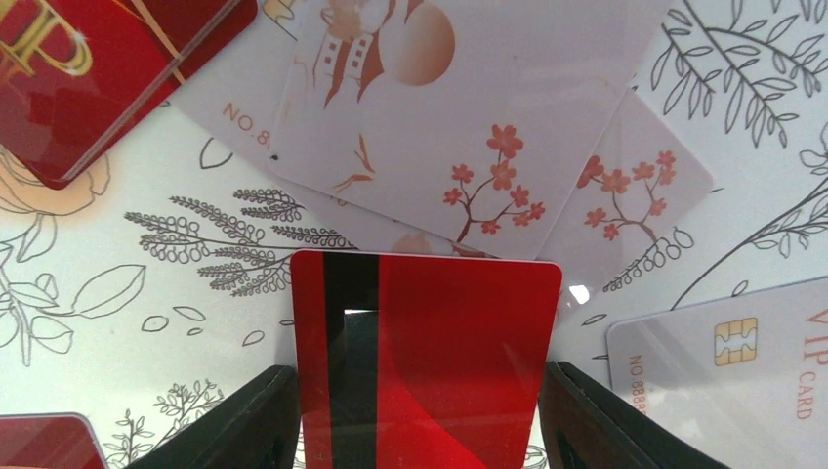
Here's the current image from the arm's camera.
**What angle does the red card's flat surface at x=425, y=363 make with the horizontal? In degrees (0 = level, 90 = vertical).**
0 deg

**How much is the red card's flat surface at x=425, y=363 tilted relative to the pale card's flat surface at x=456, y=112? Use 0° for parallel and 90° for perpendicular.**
0 deg

